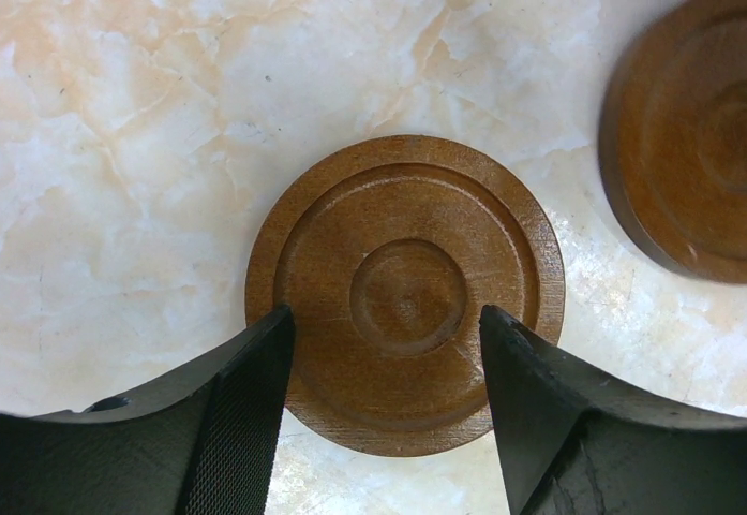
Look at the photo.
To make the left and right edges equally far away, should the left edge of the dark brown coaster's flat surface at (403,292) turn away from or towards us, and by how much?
turn it 7 deg away from us
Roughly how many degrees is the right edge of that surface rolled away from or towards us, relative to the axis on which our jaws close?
4 deg away
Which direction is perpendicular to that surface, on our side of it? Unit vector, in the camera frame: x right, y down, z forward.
x=0.05, y=0.06, z=-1.00
